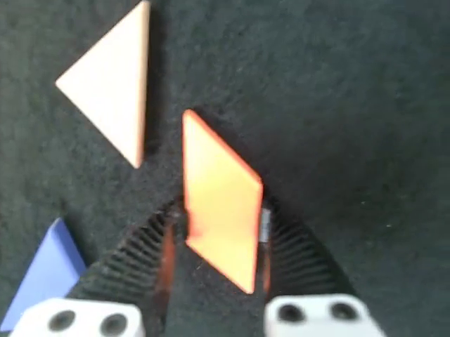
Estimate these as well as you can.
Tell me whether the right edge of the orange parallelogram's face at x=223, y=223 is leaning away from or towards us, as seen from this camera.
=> Towards
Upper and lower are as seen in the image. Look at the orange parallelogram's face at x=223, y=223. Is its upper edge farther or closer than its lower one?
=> Closer
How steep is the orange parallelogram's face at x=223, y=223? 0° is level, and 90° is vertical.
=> 8 degrees
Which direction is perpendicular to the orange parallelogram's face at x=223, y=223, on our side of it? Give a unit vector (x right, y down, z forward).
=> [-0.14, 0.44, -0.89]
